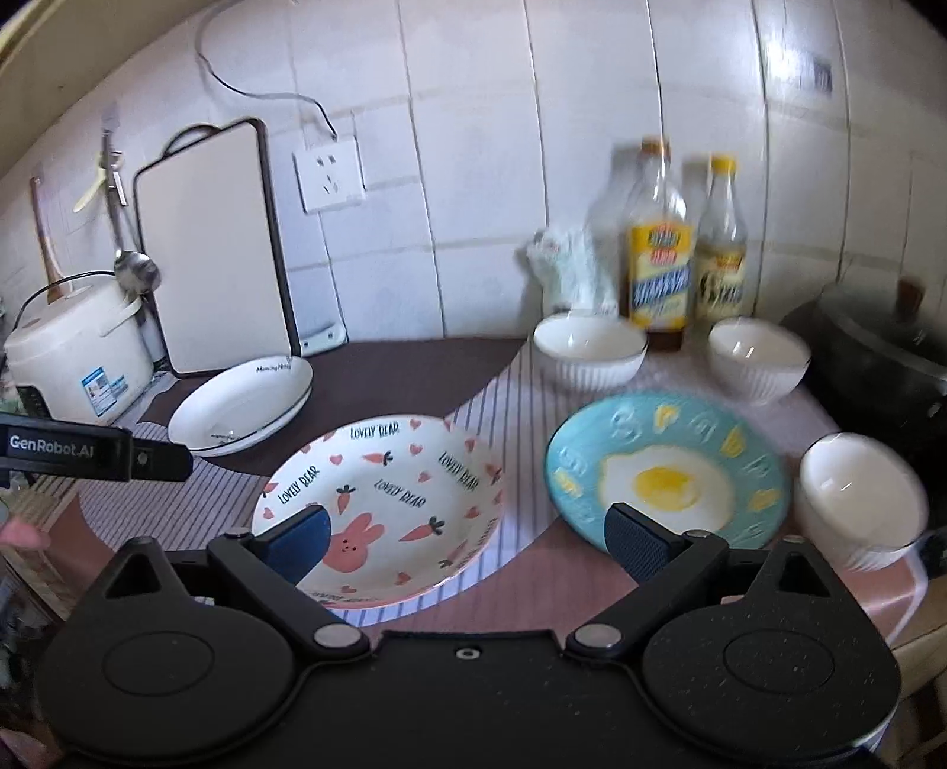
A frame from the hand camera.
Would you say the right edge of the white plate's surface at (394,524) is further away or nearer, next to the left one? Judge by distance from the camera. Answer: Nearer
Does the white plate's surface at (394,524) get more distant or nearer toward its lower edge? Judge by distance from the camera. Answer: Nearer
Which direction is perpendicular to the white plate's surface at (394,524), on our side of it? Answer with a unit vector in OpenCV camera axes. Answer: [-0.12, -0.84, -0.52]
